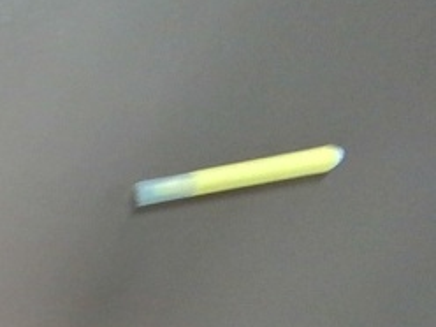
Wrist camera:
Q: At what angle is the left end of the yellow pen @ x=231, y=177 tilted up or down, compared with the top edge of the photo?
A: 11 degrees down
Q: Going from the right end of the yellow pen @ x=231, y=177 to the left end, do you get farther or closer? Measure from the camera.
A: Closer
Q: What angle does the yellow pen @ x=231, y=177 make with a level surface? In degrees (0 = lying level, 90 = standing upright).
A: 0 degrees
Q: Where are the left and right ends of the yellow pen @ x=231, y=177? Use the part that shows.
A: x=133, y=195 and x=343, y=156
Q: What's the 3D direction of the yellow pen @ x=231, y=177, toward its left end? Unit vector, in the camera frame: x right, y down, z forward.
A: (-0.88, 0.11, -0.46)
